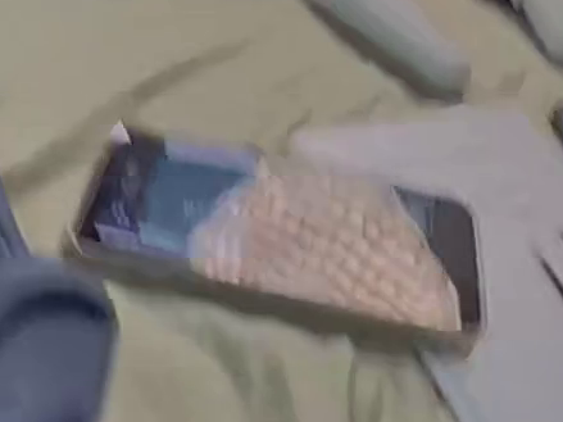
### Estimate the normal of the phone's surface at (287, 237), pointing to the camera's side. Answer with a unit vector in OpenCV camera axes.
x=0.22, y=-0.71, z=-0.67

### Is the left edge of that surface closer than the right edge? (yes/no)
Yes

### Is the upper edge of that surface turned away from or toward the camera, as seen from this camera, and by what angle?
45 deg away from the camera

